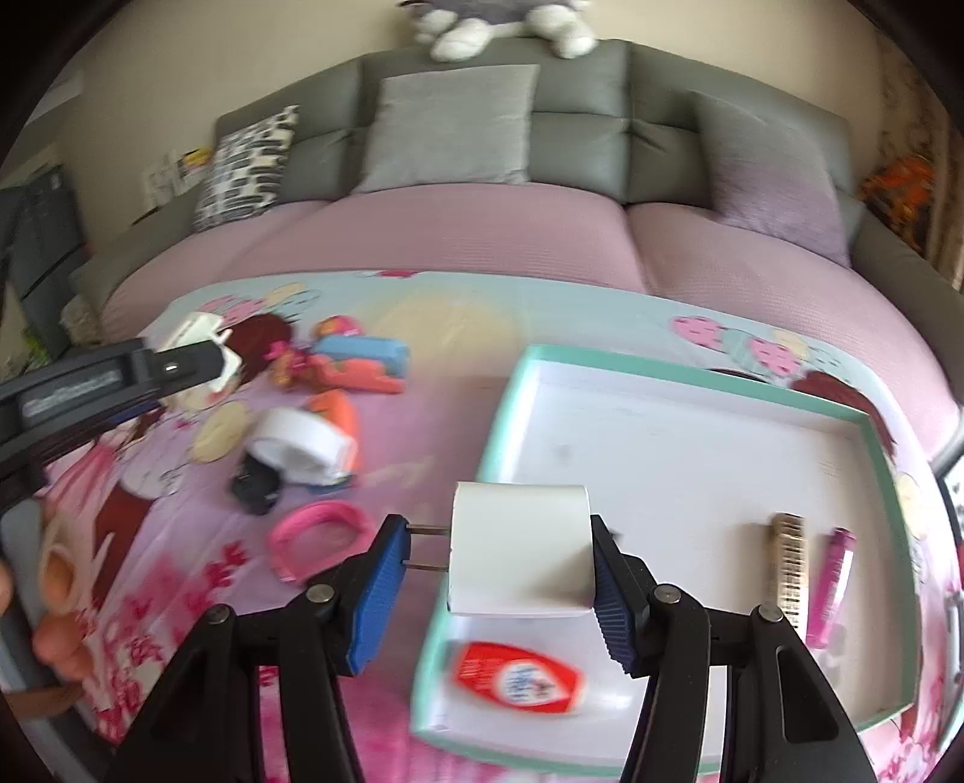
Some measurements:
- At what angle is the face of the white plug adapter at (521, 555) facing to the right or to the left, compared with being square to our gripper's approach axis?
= 2 degrees left
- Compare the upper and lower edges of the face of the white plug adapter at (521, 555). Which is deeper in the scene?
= upper
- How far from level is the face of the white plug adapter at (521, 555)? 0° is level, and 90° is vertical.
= 11 degrees
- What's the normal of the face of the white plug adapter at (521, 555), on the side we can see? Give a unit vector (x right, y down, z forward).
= (-0.03, -0.57, -0.82)
